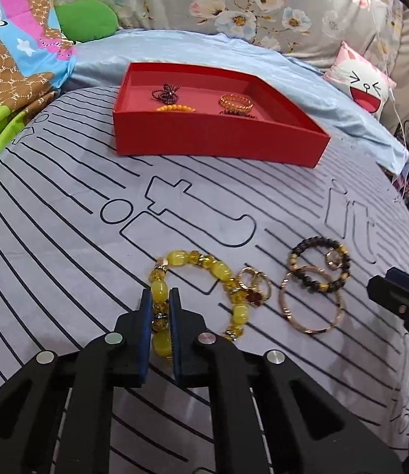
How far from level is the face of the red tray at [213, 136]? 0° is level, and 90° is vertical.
89°.
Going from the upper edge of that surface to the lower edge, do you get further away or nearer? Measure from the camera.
Further away.
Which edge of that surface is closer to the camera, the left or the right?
The left edge.
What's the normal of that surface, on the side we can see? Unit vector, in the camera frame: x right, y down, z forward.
x=0.16, y=0.85, z=-0.51
